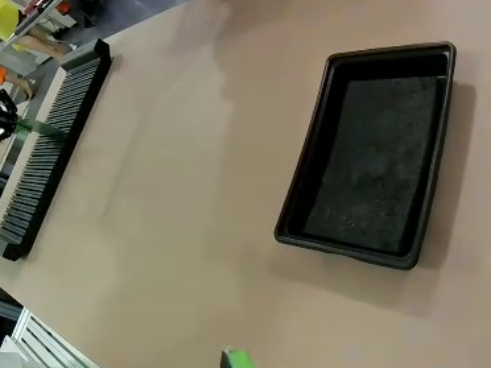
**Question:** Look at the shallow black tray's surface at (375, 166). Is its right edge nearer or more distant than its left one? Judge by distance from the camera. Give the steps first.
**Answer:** Normal (right, down, forward): x=-0.63, y=-0.43, z=-0.65
Result: nearer

